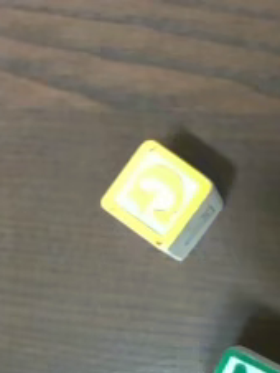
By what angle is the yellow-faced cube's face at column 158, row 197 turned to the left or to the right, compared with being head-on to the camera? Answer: 15 degrees left
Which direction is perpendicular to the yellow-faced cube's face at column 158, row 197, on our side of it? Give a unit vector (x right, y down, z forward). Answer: (-0.28, -0.25, -0.93)
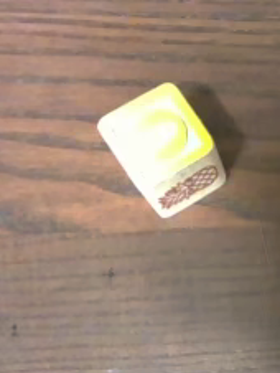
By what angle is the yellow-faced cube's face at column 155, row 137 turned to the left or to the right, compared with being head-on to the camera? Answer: 15 degrees left
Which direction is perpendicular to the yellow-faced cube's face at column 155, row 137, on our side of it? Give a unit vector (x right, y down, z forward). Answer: (-0.26, -0.34, -0.90)
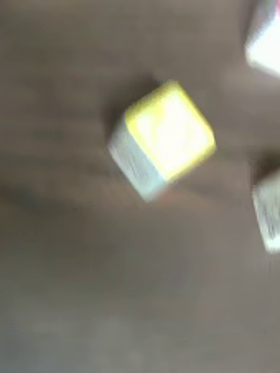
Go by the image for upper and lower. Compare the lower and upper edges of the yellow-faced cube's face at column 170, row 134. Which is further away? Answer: Upper
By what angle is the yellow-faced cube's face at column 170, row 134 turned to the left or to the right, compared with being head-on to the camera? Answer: 20 degrees right
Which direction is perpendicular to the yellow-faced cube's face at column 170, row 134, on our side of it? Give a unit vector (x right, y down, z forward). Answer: (0.28, -0.25, -0.93)
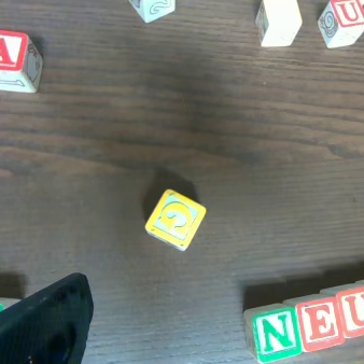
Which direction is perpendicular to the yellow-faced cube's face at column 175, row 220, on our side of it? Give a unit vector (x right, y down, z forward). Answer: (0.03, -0.24, -0.97)
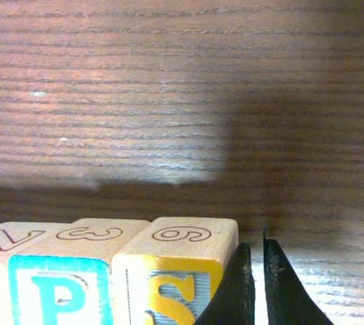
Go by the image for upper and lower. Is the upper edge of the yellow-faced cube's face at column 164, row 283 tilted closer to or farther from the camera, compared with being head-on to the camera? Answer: Closer
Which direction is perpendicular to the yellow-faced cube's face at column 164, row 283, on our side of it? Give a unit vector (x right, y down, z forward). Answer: (-0.27, 0.14, -0.95)
